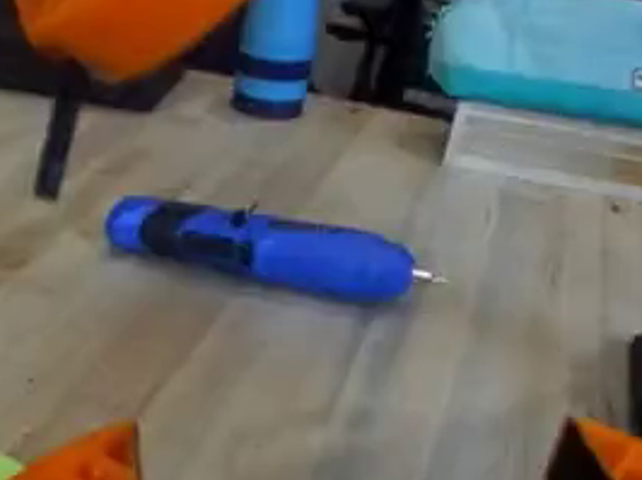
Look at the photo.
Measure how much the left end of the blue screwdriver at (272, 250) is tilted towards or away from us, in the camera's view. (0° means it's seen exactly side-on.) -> 8 deg away.
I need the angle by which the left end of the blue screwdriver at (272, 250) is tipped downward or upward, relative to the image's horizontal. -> 11 deg up.
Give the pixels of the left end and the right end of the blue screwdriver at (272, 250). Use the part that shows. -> (107, 216) and (444, 284)
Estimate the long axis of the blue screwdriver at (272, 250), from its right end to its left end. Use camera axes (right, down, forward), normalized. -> (-0.97, -0.21, 0.09)
